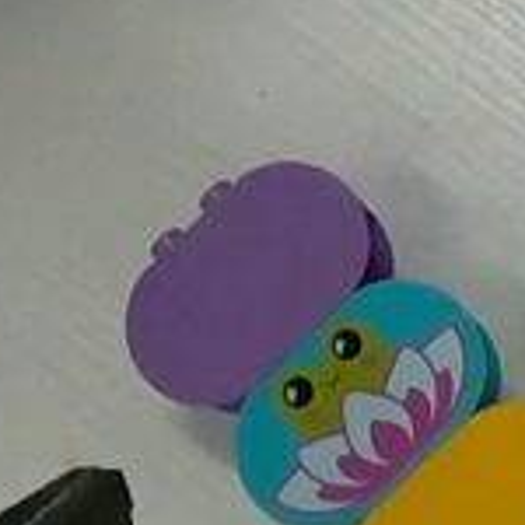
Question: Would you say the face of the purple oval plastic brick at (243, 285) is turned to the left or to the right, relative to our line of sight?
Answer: To the left

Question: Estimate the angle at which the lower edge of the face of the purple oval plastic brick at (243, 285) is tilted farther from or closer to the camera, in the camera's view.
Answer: 9 deg closer to the camera

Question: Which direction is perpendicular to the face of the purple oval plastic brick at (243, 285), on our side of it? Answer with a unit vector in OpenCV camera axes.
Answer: (-0.28, -0.16, -0.95)

